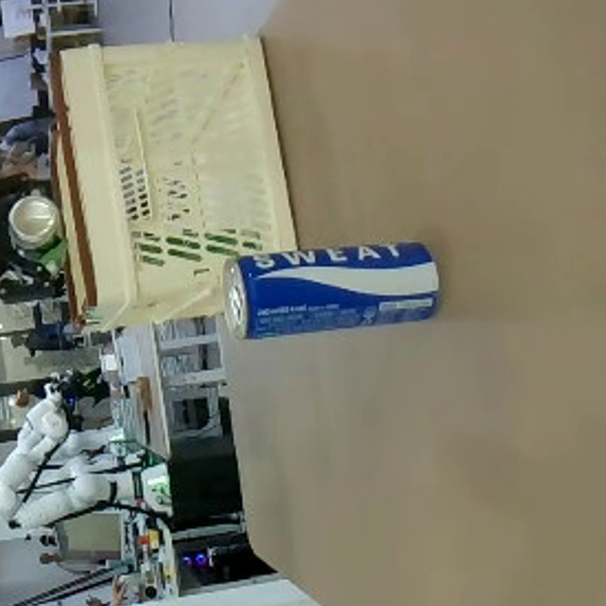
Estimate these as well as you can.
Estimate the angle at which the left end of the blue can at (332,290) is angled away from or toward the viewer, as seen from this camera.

Toward by 19°

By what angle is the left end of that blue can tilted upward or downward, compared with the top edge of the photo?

Down by 6°

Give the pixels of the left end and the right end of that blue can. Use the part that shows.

(224,303) and (440,279)

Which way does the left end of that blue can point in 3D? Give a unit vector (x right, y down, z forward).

(-0.95, 0.12, -0.28)

